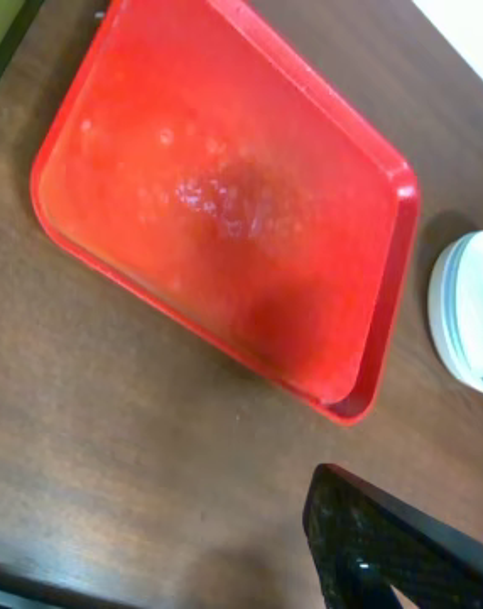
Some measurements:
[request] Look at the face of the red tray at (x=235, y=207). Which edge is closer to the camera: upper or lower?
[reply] lower
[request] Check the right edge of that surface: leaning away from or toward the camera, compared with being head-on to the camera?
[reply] away
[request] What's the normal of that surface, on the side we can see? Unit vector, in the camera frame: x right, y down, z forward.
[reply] [0.73, -0.07, -0.68]
